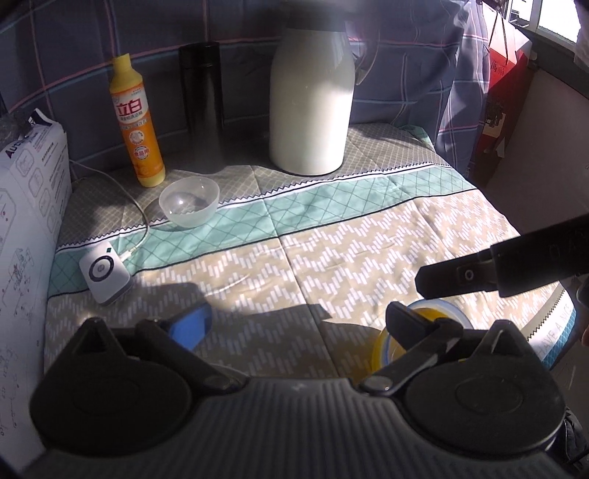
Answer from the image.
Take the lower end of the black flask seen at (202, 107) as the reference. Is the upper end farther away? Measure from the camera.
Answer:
No
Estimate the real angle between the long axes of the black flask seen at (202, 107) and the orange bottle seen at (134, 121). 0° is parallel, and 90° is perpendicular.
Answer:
3 degrees
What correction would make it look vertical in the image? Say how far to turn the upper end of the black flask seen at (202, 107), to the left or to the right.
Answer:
Turn it to the right by 6 degrees
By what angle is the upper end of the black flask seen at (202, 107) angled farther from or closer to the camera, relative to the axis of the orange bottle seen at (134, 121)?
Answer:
Closer to the camera by 2 degrees
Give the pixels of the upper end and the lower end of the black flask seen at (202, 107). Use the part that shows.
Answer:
(198, 43) and (210, 173)
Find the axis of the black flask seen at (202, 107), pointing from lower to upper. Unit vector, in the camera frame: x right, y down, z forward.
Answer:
(0.06, -0.66, -0.74)
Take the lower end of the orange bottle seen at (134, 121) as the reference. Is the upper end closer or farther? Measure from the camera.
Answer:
Closer
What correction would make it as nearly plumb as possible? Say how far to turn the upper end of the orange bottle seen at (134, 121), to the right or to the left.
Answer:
Turn it to the right by 1 degree
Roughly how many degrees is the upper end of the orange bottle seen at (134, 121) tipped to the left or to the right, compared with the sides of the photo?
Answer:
To the left by 15 degrees
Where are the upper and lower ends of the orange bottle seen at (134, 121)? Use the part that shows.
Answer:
(120, 55) and (155, 186)
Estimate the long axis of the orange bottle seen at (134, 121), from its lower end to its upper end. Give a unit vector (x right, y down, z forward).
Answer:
(0.01, -0.68, -0.74)
